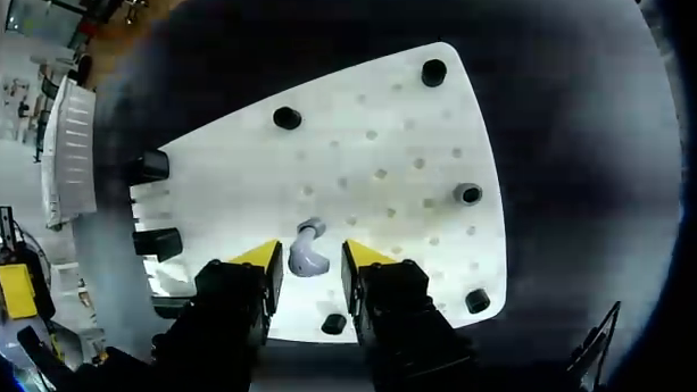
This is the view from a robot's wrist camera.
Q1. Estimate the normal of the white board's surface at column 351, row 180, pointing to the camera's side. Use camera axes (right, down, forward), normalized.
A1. (-0.21, 0.09, -0.97)

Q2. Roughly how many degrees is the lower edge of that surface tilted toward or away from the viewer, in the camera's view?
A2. 2° away from the viewer.

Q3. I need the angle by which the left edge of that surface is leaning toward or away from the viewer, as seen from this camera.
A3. 11° away from the viewer.

